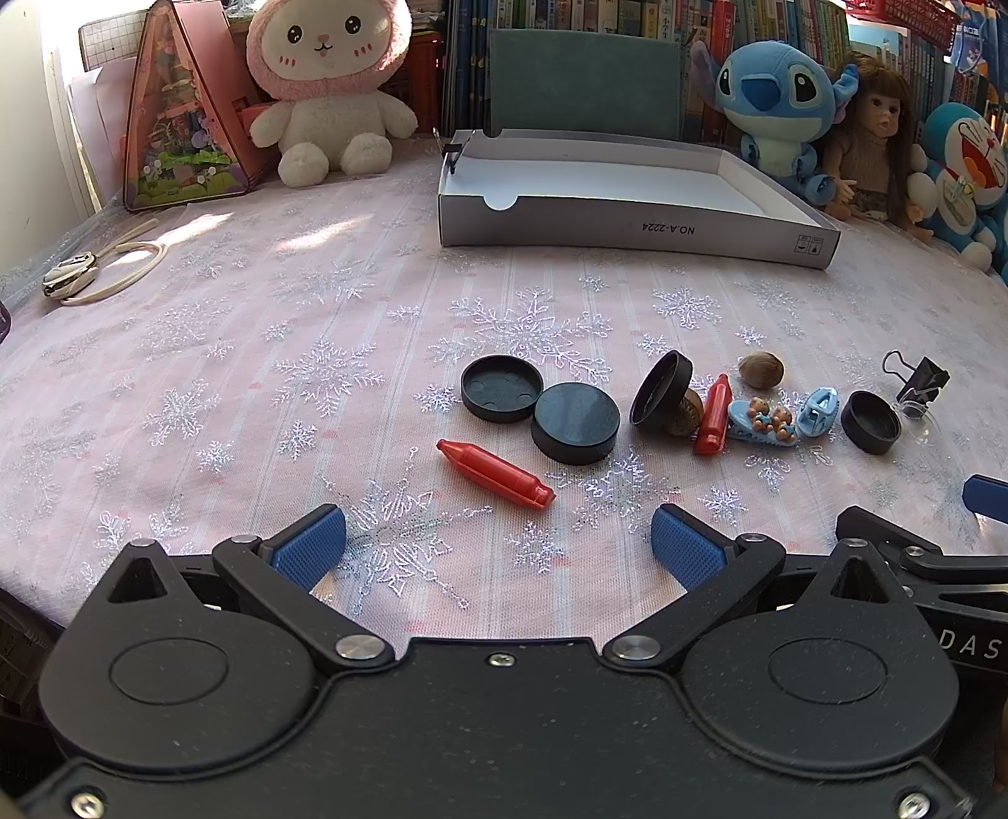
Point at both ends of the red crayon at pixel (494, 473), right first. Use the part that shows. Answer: (552, 503) and (437, 443)
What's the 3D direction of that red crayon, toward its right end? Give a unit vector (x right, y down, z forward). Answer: x=0.85, y=0.40, z=-0.35
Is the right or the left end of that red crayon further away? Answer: Left
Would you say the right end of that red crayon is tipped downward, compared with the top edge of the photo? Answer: Yes
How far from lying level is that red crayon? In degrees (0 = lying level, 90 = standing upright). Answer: 0 degrees
